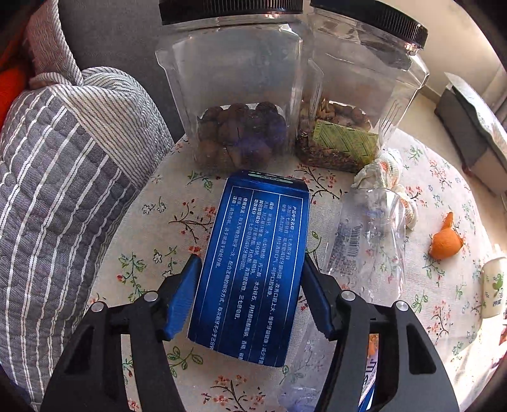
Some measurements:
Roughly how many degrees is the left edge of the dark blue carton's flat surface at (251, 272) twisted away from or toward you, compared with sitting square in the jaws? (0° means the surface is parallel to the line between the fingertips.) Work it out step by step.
Normal (right, down, forward): (-0.01, -0.42, -0.91)
Line between the fingertips: (1.00, 0.01, 0.03)
Result: 2° away from me
